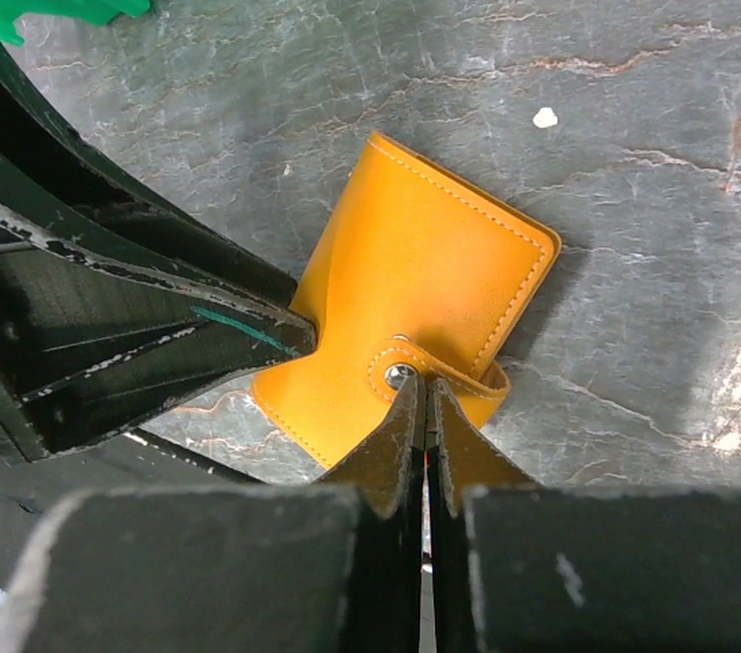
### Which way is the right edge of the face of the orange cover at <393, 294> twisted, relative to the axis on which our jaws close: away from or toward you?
toward

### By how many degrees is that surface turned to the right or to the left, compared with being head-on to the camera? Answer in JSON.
{"direction": "left", "degrees": 32}

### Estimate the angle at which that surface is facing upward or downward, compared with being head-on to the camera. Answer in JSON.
{"direction": "none", "degrees": 0}

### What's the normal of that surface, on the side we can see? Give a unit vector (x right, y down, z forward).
(-0.56, 0.06, -0.83)

